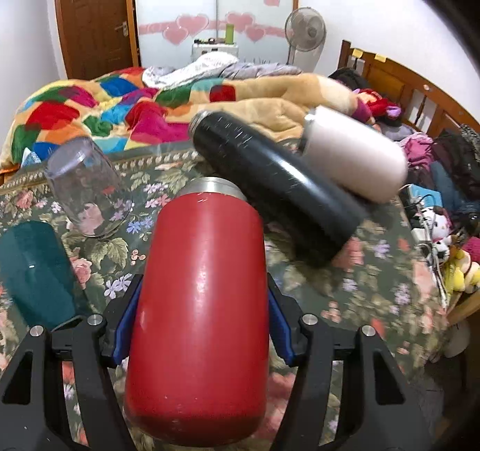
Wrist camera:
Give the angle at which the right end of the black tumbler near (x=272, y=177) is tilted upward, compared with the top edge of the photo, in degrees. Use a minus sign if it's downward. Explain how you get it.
Ends: right (x=344, y=244); left (x=192, y=119)
Result: -40
